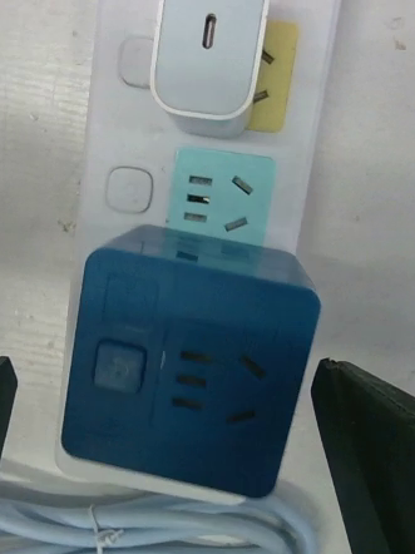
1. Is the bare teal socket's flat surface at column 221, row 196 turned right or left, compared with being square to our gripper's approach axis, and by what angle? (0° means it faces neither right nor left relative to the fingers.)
Left by 7 degrees
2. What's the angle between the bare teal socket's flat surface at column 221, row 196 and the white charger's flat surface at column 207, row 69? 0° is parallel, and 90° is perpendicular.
4 degrees
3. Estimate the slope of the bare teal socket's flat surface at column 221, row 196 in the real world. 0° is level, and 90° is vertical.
3 degrees
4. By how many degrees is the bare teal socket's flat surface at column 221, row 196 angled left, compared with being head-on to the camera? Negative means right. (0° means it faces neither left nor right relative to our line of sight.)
0
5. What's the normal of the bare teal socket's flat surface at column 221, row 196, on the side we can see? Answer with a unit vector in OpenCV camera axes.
x=-0.02, y=0.13, z=-0.99
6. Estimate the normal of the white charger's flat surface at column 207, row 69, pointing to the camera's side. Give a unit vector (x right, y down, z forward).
x=-0.04, y=0.20, z=-0.98
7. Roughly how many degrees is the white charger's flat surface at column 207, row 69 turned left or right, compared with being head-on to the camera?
Left by 3 degrees
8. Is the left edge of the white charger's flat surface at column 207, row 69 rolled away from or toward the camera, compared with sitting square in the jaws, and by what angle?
Away by 6 degrees
